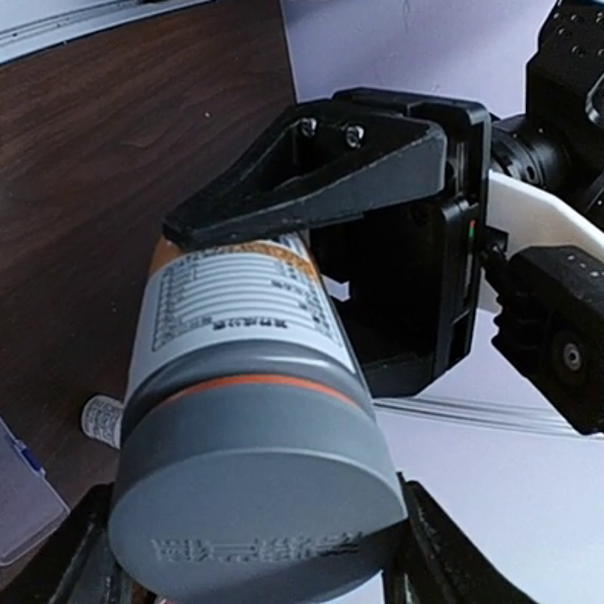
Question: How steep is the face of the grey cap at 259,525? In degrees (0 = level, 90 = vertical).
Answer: 61 degrees

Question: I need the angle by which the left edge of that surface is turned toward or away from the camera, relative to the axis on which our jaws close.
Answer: 1 degree toward the camera

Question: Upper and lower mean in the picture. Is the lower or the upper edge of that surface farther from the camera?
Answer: the lower edge

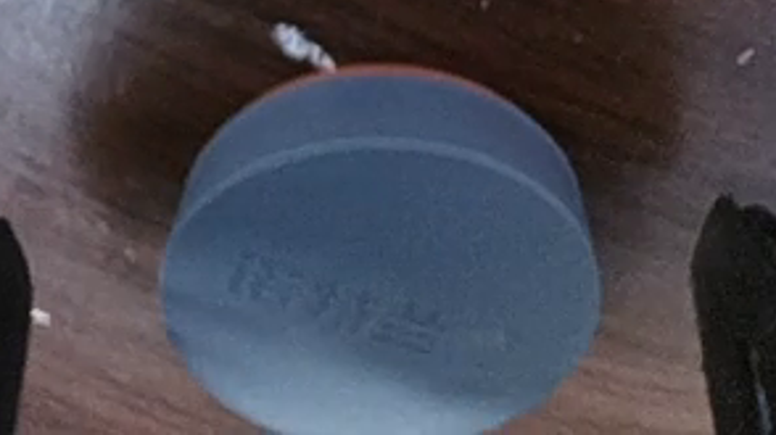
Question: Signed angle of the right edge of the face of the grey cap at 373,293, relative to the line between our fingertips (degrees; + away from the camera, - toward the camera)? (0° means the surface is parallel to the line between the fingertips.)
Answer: -2

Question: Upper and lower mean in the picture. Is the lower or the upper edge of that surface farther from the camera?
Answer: the lower edge

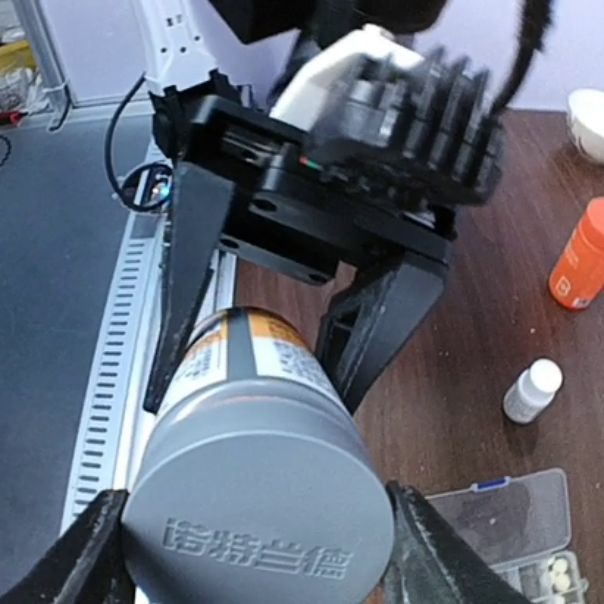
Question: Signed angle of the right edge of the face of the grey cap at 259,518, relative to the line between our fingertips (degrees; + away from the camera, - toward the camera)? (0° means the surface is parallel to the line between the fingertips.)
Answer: 3

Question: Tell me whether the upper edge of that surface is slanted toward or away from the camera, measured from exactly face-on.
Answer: toward the camera

